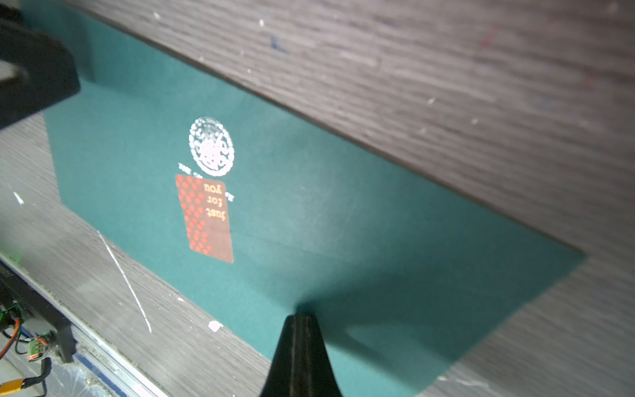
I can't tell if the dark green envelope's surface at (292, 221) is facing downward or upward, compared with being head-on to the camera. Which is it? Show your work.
Normal (right, down, forward): x=-0.32, y=0.35, z=-0.88
Result: Down.
